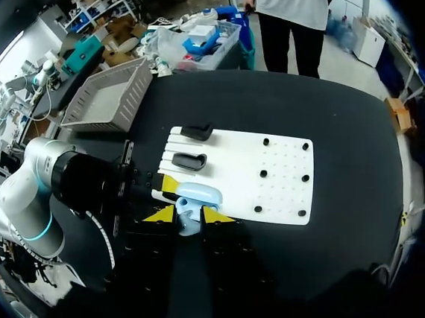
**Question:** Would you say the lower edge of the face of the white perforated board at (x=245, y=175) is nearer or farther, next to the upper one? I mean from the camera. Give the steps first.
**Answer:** Normal (right, down, forward): x=-0.17, y=-0.33, z=-0.93
Result: nearer

